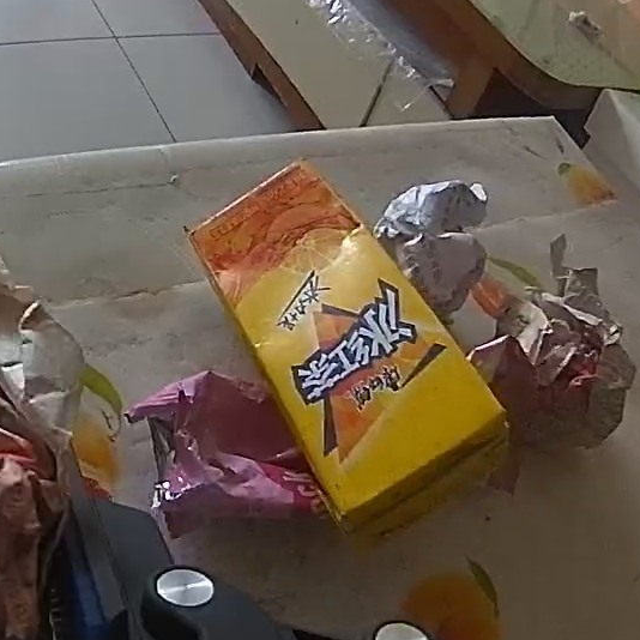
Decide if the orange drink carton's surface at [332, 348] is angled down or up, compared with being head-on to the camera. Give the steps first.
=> Normal (right, down, forward): x=-0.27, y=-0.55, z=-0.79
Result: Up.
